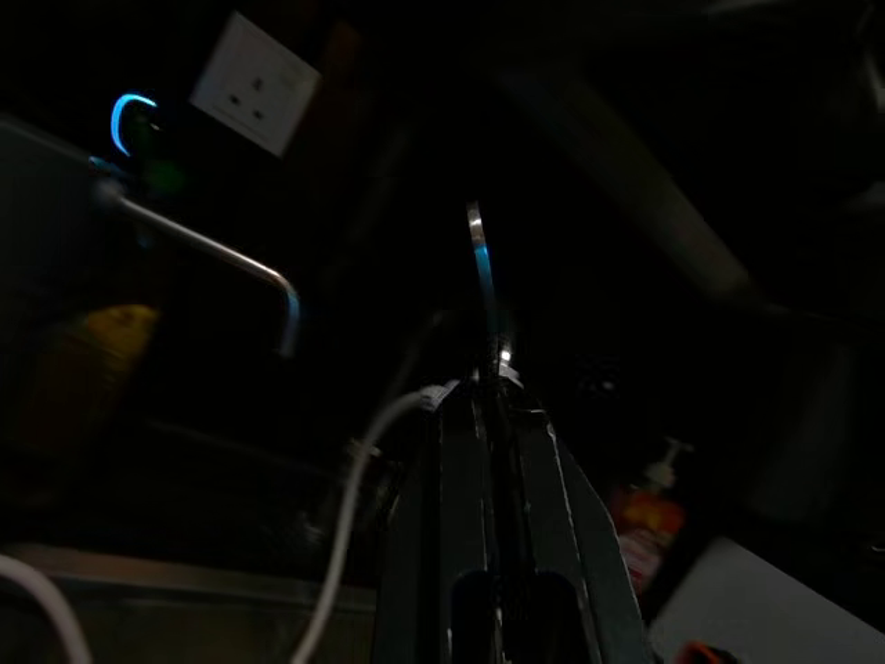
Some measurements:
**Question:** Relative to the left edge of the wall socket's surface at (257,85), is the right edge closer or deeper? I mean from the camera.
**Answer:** deeper

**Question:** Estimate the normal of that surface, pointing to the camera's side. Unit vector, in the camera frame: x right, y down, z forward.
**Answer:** x=0.54, y=0.30, z=-0.78

